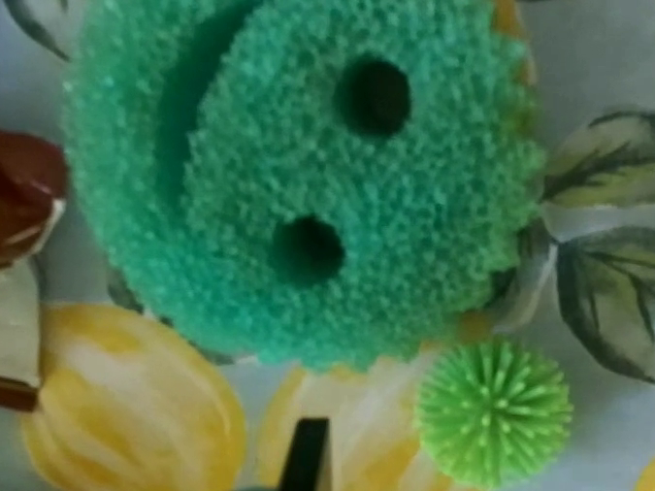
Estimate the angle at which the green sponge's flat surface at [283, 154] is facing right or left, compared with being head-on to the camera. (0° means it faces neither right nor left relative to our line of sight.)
19° left

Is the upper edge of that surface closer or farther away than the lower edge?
closer

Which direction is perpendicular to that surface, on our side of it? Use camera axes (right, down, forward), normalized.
x=-0.26, y=0.26, z=-0.93

